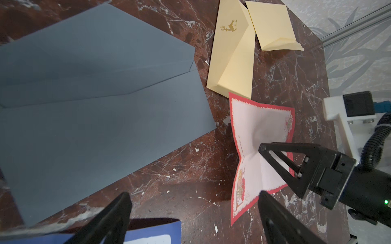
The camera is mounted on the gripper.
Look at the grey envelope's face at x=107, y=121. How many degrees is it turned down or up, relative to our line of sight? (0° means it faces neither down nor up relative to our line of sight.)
7 deg up

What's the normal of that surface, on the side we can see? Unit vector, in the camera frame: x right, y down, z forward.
[0.52, -0.11, -0.85]

